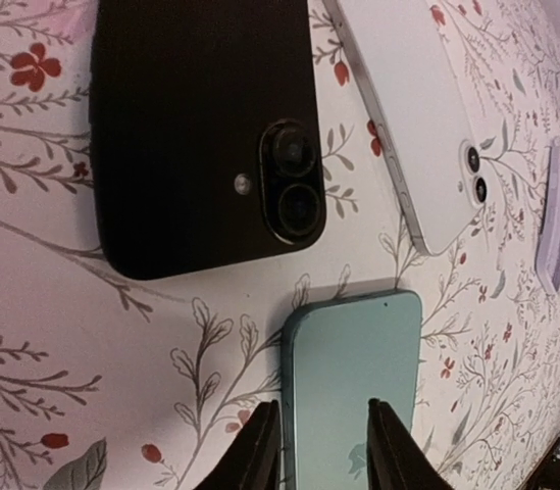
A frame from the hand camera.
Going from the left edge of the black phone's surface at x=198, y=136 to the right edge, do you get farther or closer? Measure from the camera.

farther

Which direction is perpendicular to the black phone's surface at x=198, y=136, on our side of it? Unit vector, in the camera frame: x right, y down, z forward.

x=0.51, y=0.06, z=-0.86

